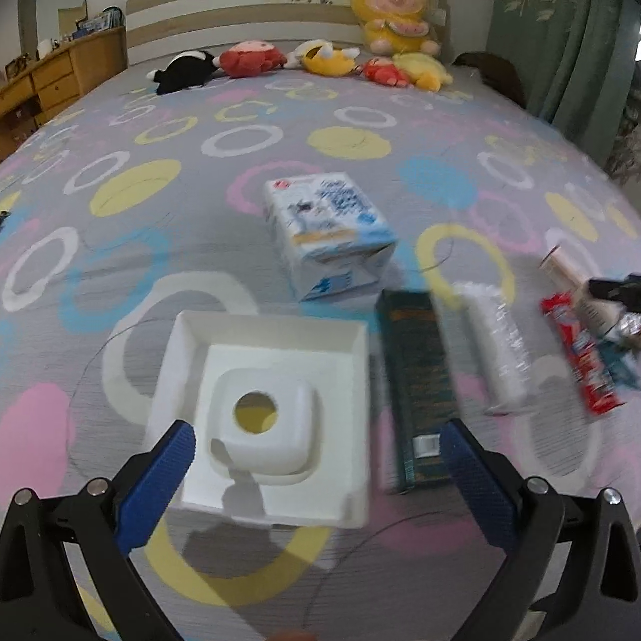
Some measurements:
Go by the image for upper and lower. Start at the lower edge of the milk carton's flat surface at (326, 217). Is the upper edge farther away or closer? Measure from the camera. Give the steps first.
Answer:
Normal (right, down, forward): (0.12, -0.53, -0.84)
Result: Farther away
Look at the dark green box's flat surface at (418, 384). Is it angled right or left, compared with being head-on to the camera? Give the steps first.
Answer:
Normal (right, down, forward): (0.09, -0.57, -0.82)
Result: Right
